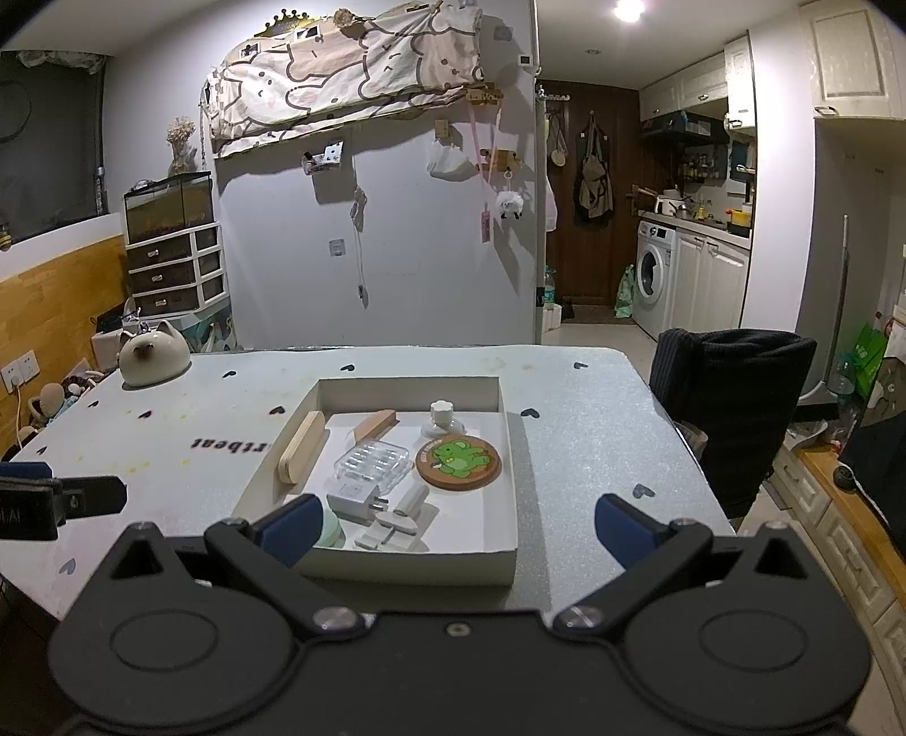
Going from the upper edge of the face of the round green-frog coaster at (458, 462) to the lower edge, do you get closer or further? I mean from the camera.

closer

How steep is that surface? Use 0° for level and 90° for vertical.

1 degree

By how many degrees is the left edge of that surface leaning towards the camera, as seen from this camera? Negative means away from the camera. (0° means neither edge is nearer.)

-1

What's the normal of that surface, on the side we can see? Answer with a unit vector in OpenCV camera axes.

(-0.02, -0.91, -0.42)

